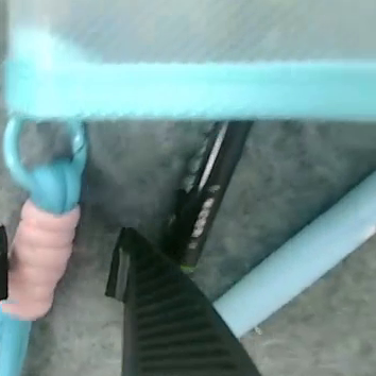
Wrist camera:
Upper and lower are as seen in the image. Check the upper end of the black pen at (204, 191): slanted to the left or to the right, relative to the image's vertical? Right
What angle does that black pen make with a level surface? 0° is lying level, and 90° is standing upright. 6°
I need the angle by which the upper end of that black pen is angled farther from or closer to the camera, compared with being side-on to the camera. 8° closer
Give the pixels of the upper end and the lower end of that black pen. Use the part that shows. (236, 116) and (173, 265)
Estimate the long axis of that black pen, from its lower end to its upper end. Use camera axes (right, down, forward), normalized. x=0.37, y=-0.92, z=-0.14
